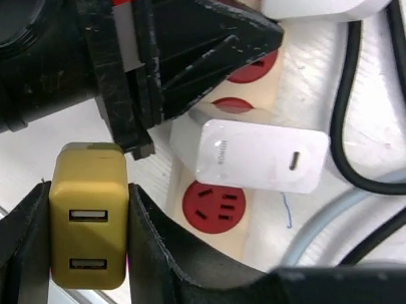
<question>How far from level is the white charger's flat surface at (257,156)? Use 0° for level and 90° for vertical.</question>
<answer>20 degrees.</answer>
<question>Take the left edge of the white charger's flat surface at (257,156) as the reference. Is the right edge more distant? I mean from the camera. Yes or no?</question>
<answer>Yes.</answer>
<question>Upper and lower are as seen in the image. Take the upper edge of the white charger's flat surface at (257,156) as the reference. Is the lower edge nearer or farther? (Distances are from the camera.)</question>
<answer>Farther.</answer>
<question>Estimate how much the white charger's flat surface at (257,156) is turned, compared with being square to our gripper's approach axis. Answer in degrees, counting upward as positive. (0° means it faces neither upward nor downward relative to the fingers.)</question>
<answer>33</answer>
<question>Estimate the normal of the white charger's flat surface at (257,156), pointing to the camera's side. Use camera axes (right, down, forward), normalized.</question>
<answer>[0.21, 0.31, -0.93]</answer>
